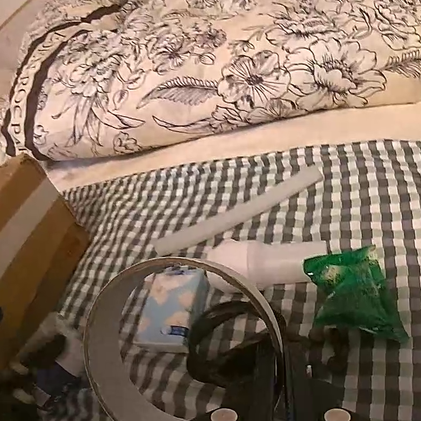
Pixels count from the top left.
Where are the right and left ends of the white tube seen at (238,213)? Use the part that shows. (322,173) and (157,255)
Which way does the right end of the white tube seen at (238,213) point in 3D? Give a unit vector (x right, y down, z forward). x=0.89, y=-0.45, z=-0.05
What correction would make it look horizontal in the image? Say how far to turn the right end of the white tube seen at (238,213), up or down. turn it down by 26 degrees
